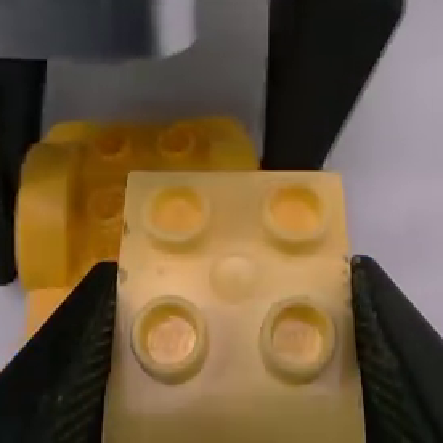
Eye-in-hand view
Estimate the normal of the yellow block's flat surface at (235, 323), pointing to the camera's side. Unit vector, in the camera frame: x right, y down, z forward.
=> [-0.03, -0.29, -0.96]
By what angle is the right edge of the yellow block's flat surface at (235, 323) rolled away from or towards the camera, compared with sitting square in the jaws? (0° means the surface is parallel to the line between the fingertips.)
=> 0°
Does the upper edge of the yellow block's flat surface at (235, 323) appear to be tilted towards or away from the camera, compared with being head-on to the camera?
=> away
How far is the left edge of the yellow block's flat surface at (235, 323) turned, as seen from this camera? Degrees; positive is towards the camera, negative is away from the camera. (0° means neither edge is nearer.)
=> -1
